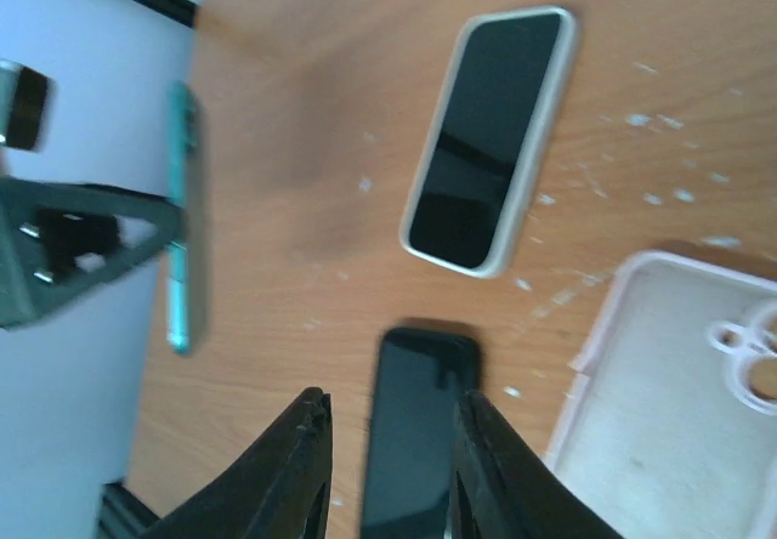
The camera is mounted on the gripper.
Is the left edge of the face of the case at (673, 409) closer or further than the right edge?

further

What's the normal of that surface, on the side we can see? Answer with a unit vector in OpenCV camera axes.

x=-0.71, y=-0.14, z=-0.69

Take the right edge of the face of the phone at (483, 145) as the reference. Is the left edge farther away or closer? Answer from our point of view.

farther away

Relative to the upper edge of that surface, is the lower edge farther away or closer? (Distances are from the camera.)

closer

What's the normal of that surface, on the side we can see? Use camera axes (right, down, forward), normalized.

x=-0.71, y=-0.14, z=-0.69

